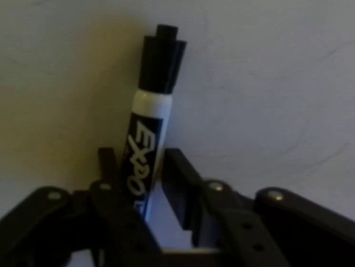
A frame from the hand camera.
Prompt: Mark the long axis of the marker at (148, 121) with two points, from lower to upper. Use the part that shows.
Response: (131, 216) and (166, 24)

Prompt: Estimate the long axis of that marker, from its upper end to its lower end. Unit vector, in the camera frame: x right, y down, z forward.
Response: [-0.19, 0.95, 0.25]

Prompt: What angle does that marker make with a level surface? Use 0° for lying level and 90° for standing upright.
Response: 1°

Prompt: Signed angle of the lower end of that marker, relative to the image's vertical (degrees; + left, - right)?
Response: 10

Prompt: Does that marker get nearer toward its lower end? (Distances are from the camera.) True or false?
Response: False

